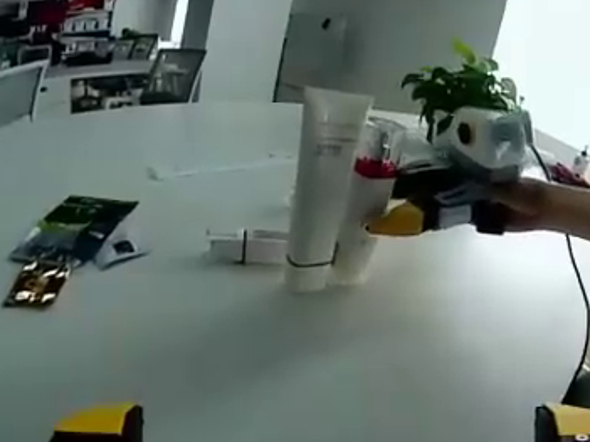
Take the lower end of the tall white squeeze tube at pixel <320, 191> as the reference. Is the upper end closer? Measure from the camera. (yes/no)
Yes.
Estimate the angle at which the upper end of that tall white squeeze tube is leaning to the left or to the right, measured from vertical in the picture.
Right by 11°.
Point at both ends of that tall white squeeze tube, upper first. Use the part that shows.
<341, 91> and <302, 292>
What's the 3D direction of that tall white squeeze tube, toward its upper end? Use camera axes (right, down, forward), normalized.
x=0.14, y=-0.89, z=-0.44
